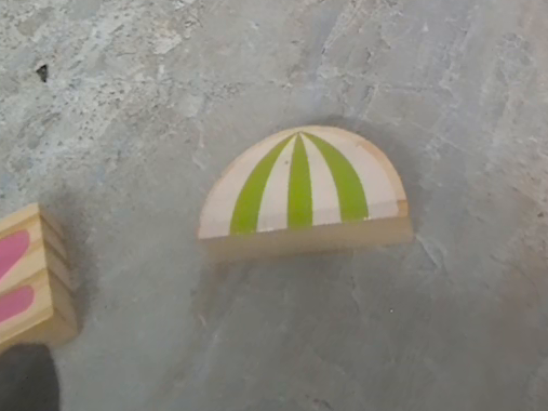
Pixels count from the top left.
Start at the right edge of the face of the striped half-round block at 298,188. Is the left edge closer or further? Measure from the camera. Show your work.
Normal (right, down, forward): (-0.24, -0.40, -0.88)
Result: further
